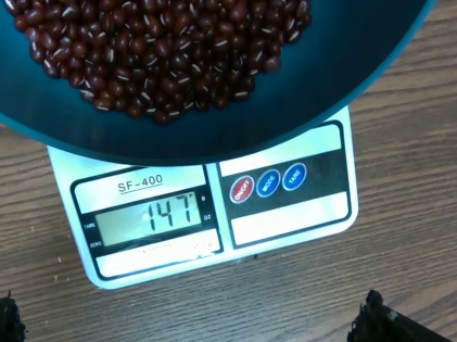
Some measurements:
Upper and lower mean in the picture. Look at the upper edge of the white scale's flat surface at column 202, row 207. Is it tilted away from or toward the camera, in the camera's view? toward
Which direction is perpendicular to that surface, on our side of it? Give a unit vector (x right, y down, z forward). (0.19, 0.16, -0.97)
